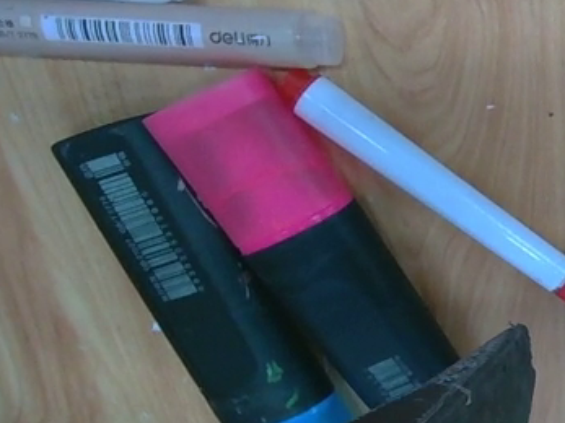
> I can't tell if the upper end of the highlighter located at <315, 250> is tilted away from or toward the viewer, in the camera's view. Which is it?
Toward
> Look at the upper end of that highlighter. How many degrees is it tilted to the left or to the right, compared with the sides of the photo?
37 deg left
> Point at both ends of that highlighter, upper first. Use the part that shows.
<197, 93> and <419, 389>
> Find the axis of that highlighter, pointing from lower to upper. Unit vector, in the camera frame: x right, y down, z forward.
[-0.54, -0.83, -0.10]
